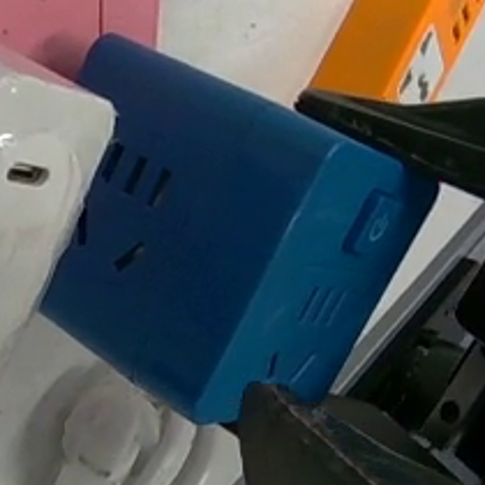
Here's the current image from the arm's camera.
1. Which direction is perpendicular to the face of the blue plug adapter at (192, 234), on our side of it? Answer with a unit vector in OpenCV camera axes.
[-0.40, -0.06, -0.91]
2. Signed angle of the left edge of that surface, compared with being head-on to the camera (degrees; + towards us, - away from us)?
-27
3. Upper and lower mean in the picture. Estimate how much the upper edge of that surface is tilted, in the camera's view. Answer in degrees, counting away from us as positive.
4
